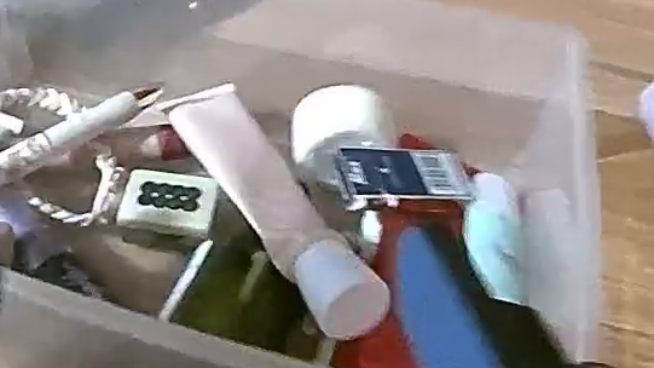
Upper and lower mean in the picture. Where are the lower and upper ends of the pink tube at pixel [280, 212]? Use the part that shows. [368, 333] and [192, 91]
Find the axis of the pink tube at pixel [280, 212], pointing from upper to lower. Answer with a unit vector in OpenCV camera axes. [0.43, 0.49, -0.76]
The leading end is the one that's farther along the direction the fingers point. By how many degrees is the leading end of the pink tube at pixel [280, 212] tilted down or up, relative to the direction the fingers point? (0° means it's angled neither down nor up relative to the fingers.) 6 degrees up
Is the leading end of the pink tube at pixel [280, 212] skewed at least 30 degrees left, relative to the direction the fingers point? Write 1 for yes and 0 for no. 0
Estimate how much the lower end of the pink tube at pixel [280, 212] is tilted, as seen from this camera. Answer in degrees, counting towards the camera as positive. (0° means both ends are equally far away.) 53
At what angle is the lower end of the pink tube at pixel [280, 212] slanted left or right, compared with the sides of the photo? 36 degrees right
